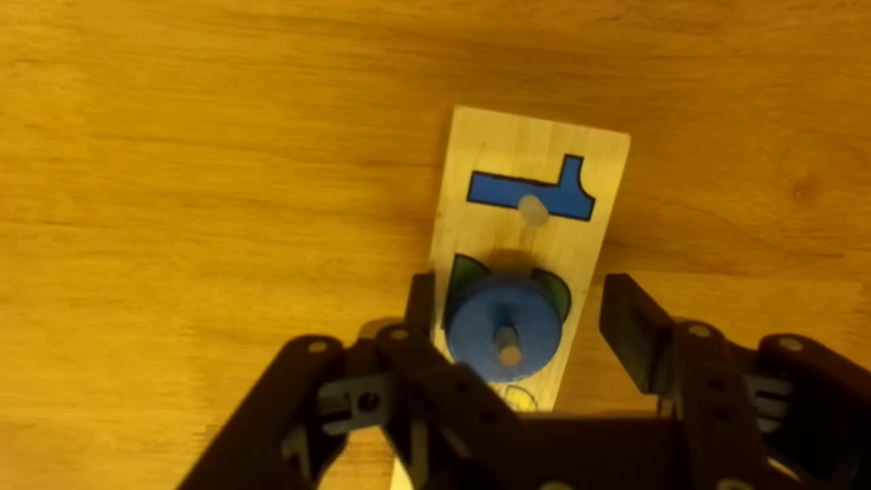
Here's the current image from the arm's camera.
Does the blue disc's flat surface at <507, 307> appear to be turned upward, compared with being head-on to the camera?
no
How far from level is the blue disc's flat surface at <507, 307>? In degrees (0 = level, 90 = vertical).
5 deg
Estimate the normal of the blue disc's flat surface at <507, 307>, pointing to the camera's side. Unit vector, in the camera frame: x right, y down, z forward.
(0.02, 0.27, -0.96)
